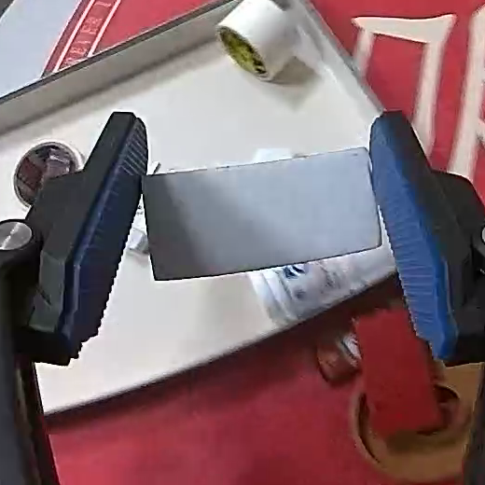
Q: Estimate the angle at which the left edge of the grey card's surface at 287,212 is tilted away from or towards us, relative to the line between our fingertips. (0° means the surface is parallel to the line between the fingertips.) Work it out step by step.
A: Normal (right, down, forward): [0.04, 0.06, -1.00]
Line between the fingertips: [1.00, 0.01, -0.02]
Result: towards by 3°
